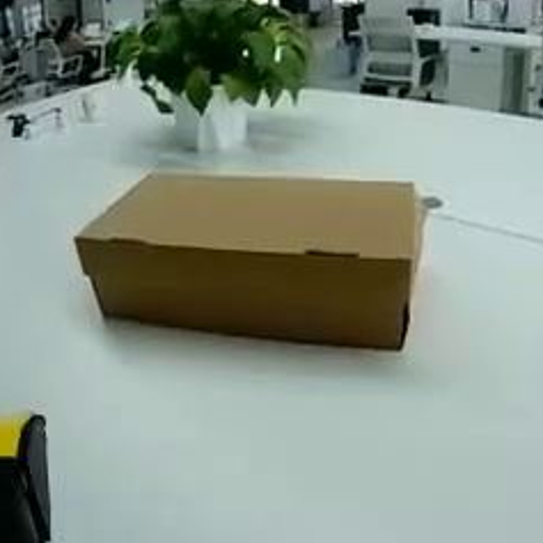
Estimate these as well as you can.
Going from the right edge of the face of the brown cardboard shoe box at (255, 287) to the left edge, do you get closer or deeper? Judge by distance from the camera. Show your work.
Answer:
Normal (right, down, forward): x=-0.26, y=0.56, z=-0.79
Result: deeper
